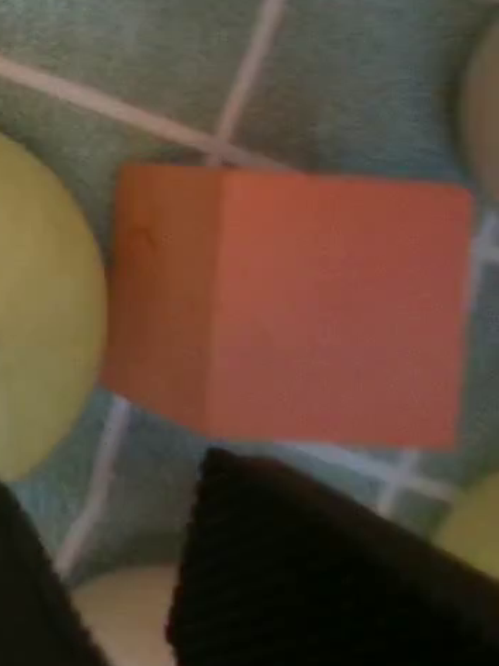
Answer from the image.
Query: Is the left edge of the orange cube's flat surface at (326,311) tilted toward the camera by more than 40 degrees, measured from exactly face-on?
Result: no
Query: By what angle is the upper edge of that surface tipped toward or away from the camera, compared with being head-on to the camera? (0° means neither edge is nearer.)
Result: 5 degrees toward the camera
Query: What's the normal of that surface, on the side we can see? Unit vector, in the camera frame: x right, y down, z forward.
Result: x=0.49, y=0.09, z=-0.87
